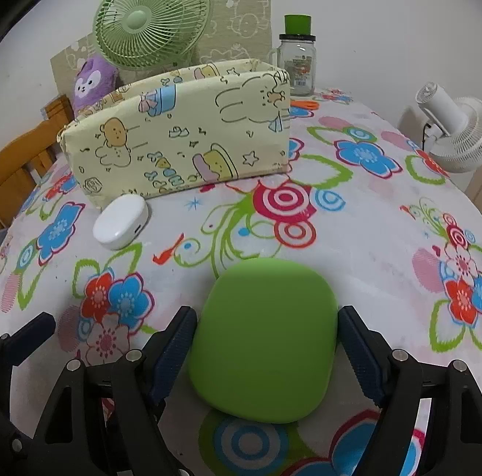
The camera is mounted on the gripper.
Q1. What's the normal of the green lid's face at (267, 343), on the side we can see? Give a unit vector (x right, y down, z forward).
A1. x=-0.12, y=-0.63, z=-0.77

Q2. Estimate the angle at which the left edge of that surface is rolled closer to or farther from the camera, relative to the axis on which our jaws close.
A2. Farther from the camera by 2 deg.

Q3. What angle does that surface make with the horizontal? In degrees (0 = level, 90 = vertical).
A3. 1 deg.

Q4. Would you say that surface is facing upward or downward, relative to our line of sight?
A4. Upward.

